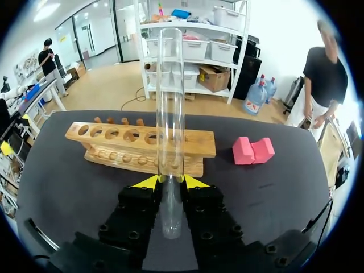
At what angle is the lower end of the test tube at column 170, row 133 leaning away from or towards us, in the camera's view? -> 1 degree away from us.
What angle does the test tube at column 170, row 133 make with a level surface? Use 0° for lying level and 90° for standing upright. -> 37 degrees.
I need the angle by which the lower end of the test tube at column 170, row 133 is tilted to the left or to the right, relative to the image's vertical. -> 0 degrees.
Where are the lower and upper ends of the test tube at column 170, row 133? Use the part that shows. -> column 172, row 239 and column 170, row 28
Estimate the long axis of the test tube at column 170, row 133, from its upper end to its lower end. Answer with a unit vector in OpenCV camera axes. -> x=0.00, y=1.00, z=0.03
